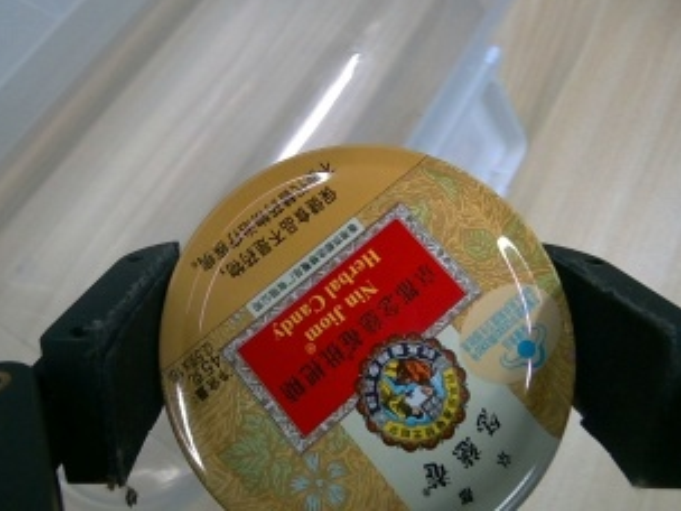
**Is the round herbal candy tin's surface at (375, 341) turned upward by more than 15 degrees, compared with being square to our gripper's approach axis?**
yes

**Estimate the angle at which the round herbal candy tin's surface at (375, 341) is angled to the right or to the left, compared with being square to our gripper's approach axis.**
0 degrees

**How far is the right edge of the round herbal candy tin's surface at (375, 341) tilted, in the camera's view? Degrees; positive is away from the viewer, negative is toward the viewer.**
7

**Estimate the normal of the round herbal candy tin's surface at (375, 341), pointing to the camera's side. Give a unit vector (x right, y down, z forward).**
(0.05, -0.18, -0.98)

